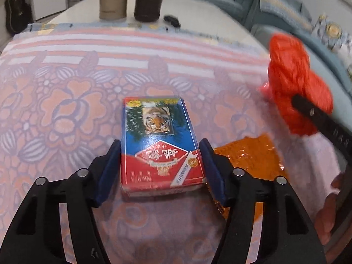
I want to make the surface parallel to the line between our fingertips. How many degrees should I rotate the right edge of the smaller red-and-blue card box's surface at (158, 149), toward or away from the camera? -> Turn it toward the camera by 3 deg.
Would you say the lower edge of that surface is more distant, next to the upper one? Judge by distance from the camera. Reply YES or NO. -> NO
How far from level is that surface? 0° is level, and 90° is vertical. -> 6 deg.
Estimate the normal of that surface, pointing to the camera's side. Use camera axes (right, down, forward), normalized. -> (0.14, -0.55, -0.82)
